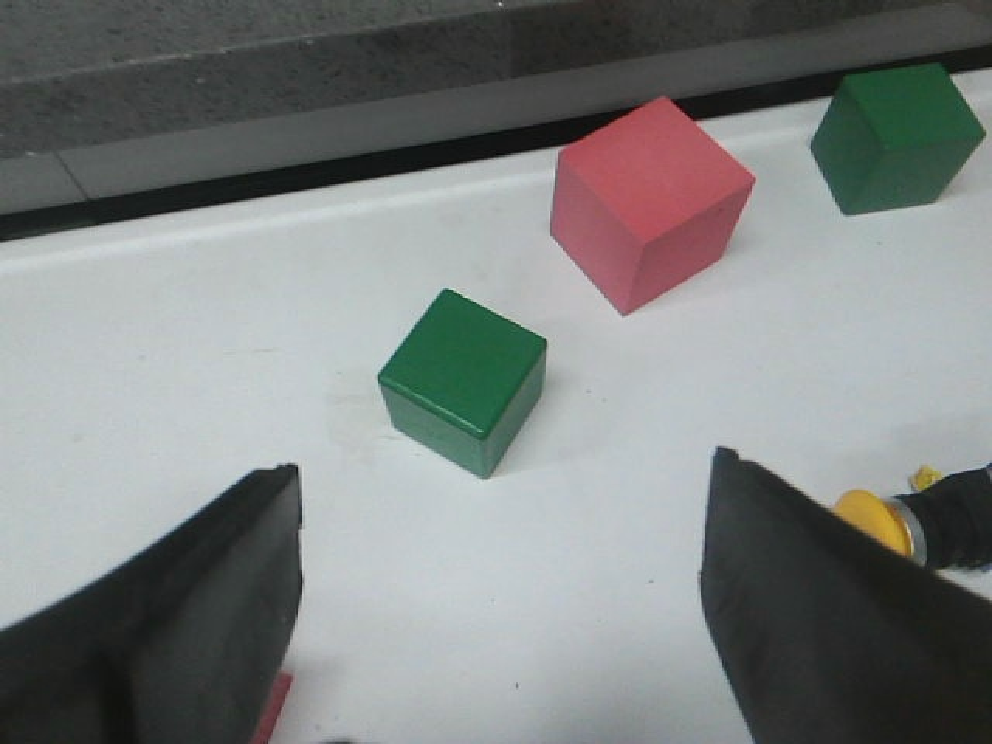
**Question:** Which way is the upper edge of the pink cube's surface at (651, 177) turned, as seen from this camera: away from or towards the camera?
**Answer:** away

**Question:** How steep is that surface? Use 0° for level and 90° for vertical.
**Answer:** 0 degrees

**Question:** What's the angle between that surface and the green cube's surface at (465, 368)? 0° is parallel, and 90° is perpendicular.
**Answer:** 1 degree

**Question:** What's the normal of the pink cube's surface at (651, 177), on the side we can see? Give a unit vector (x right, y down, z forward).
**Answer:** (-0.02, -0.44, -0.90)

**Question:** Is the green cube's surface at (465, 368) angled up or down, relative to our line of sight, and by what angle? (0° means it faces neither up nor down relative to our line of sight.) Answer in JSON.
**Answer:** {"direction": "up", "degrees": 27}

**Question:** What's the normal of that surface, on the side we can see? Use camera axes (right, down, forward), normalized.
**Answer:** (-0.02, -0.45, -0.89)

